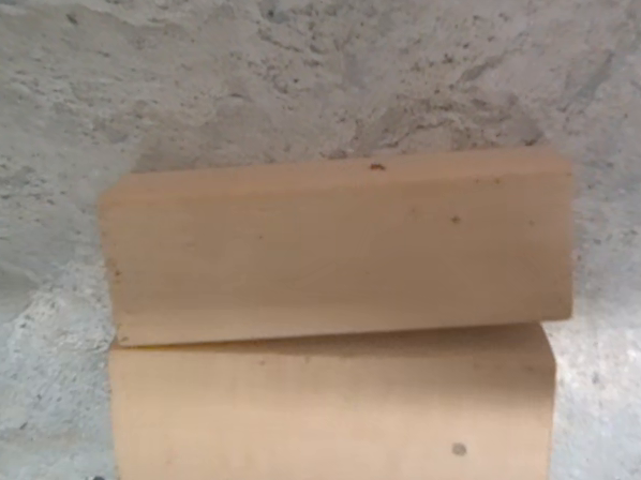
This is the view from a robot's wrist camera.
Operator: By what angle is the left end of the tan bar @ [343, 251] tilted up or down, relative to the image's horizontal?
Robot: 3 degrees down
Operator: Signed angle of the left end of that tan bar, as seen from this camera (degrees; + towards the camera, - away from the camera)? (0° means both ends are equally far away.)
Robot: -7
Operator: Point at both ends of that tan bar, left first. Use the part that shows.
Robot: [99, 266] and [578, 237]
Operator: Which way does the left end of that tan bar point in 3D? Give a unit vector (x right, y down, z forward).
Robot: x=-0.99, y=0.05, z=0.14
